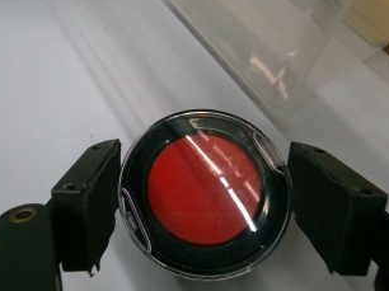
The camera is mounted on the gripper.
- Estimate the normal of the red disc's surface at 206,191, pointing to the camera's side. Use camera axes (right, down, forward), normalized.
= [0.03, -0.34, -0.94]
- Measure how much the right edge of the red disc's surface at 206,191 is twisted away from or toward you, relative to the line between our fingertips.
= 3 degrees toward me
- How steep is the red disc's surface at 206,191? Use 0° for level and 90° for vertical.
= 2 degrees
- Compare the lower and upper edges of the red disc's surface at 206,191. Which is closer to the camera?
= The lower edge
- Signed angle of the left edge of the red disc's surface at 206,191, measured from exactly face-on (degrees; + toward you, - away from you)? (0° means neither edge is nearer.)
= 4
